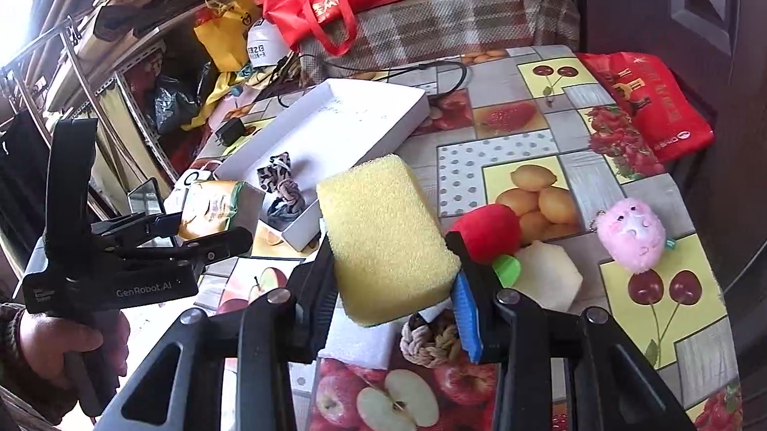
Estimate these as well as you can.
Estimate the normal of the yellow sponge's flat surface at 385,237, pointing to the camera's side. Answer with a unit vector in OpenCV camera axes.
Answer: (-0.16, -0.48, -0.86)
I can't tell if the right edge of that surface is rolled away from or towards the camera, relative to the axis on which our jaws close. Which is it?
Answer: Towards
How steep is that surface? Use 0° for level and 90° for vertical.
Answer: 13°
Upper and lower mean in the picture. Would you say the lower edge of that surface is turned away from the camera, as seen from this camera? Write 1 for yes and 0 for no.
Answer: 0
